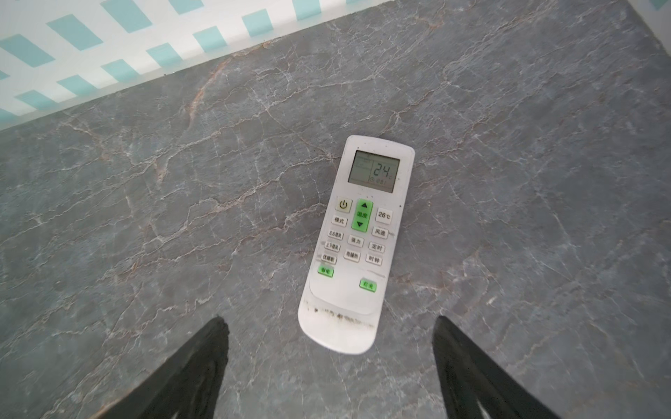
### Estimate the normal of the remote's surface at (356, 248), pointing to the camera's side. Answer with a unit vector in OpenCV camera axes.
[-0.11, -0.23, -0.97]

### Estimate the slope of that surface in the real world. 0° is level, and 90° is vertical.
1 degree.

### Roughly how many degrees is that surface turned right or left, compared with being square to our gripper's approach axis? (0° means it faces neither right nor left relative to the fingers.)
Left by 11 degrees.

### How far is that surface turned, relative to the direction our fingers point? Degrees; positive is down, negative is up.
-42

